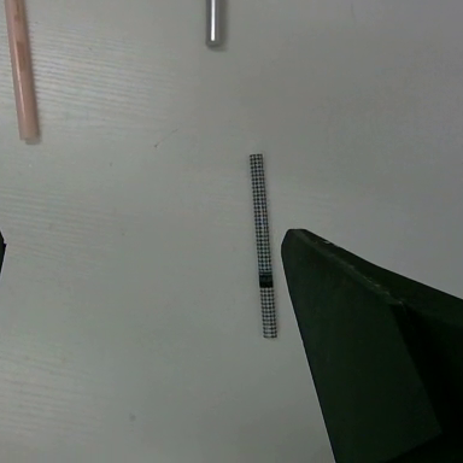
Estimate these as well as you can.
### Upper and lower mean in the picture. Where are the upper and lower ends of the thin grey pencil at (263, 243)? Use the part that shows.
(255, 153) and (270, 338)

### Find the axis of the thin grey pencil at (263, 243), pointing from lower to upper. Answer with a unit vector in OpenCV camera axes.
x=-0.06, y=-1.00, z=-0.04

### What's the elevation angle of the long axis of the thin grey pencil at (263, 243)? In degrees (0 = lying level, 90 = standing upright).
1°

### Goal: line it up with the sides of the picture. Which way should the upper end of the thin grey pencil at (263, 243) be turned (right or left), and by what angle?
turn it 5° right

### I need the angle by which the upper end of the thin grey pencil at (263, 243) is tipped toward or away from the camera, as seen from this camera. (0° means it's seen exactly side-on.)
4° toward the camera

